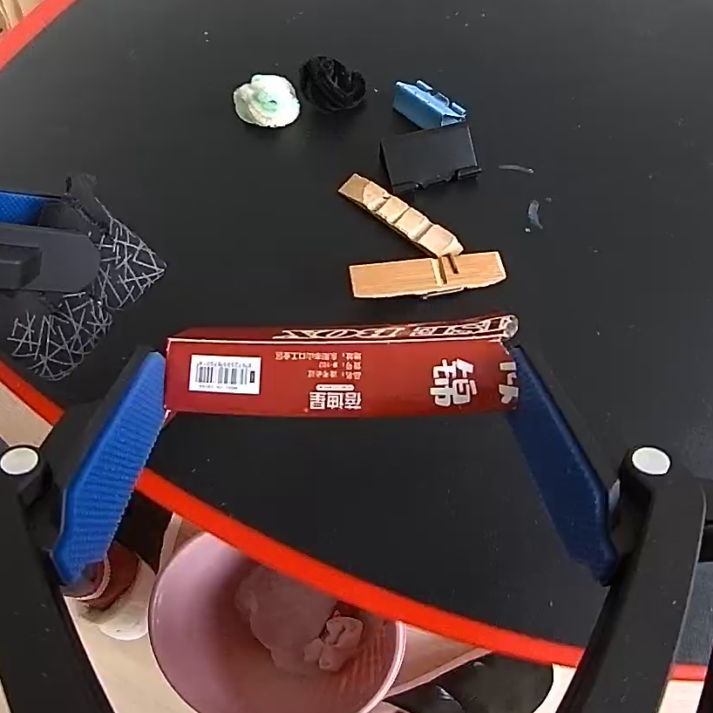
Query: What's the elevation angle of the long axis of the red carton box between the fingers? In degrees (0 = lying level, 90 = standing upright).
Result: 0 deg
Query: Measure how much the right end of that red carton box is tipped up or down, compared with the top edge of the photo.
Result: 0 deg
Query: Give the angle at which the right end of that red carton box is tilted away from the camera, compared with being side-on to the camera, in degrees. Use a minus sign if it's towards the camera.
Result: -7
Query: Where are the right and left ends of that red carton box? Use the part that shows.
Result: (518, 367) and (162, 370)
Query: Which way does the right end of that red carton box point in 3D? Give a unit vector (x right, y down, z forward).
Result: [1.00, -0.02, -0.07]
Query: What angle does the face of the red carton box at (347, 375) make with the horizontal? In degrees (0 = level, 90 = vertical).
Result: 11 deg
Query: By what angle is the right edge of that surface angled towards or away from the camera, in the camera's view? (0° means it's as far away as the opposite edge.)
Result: towards by 6 deg
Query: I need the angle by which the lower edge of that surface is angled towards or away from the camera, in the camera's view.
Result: towards by 7 deg
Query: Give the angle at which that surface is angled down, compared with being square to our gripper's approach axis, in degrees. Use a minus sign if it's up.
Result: -39
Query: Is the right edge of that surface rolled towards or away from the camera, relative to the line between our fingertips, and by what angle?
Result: towards by 7 deg
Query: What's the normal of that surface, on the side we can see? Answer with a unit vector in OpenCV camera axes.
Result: [-0.08, -0.16, -0.98]
